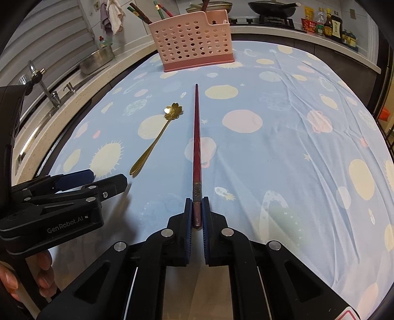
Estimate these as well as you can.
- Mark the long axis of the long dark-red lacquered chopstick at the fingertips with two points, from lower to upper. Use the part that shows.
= x=196, y=228 and x=197, y=84
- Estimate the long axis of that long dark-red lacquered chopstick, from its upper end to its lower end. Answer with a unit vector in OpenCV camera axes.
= [0.00, 0.80, -0.61]
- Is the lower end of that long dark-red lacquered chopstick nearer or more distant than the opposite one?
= nearer
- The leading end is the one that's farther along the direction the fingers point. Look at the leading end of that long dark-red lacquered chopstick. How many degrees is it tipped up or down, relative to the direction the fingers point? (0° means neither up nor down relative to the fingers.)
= up by 40°
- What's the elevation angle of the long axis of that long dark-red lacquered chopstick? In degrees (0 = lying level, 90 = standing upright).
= 1°
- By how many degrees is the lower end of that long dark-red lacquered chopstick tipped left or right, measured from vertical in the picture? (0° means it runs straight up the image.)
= 0°
